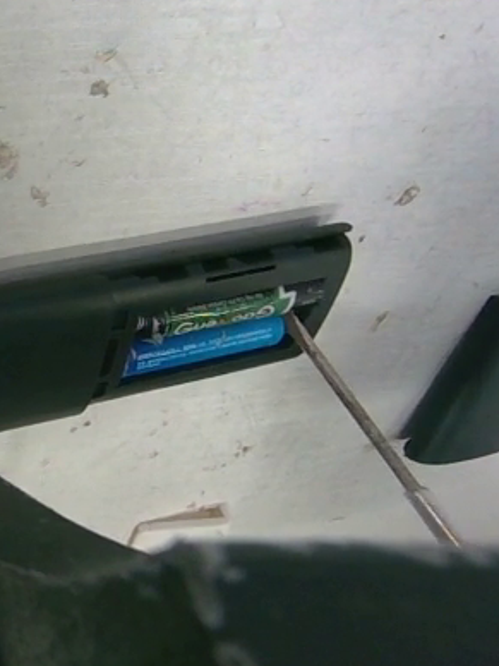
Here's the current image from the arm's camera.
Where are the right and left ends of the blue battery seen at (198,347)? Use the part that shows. (285,328) and (119,364)
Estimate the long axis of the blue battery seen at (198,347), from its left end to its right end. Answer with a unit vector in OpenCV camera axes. [0.74, -0.18, 0.65]
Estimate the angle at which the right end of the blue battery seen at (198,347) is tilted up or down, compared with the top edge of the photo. up by 12 degrees
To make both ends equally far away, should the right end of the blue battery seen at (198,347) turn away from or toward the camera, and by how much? turn it toward the camera by 38 degrees
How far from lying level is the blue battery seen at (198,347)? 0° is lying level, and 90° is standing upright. 2 degrees
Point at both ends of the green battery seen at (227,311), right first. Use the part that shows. (326,290) and (137,331)
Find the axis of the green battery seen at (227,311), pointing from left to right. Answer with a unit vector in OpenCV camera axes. [0.73, -0.19, 0.66]
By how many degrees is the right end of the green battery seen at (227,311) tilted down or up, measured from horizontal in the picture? up by 12 degrees
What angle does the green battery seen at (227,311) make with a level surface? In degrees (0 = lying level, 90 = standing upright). 2 degrees
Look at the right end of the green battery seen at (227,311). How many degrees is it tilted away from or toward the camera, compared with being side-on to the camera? away by 41 degrees
